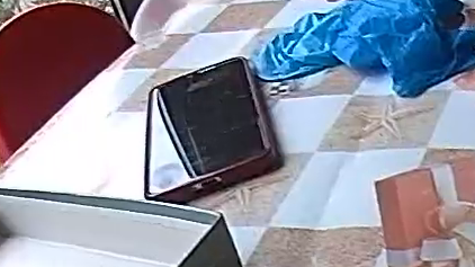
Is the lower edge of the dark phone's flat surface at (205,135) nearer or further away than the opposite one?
nearer
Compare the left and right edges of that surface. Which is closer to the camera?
right
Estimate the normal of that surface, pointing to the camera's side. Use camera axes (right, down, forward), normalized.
x=-0.32, y=-0.83, z=-0.45
